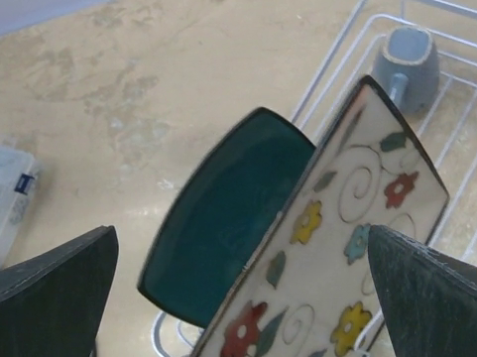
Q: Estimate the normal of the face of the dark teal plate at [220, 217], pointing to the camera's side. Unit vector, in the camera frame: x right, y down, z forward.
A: [0.62, 0.34, -0.70]
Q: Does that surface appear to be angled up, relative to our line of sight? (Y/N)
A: N
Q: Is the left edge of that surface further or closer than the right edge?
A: closer
